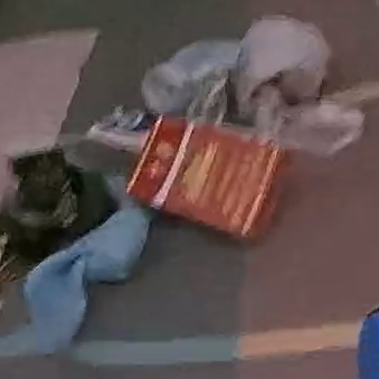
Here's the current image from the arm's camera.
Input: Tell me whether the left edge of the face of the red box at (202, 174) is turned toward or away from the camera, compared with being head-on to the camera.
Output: Away from the camera
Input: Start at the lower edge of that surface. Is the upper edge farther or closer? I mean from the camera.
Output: Farther
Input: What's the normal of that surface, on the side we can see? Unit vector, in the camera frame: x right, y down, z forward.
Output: x=-0.44, y=-0.31, z=-0.84
